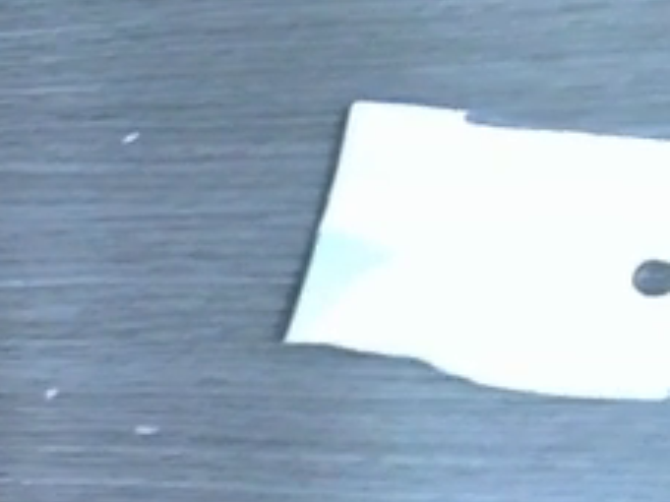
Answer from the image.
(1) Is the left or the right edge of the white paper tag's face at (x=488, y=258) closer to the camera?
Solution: left
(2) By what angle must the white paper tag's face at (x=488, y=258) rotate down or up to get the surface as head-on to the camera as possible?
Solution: turn it down by 17°
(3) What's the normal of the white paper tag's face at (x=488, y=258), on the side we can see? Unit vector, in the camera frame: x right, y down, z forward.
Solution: x=0.16, y=-0.30, z=-0.94
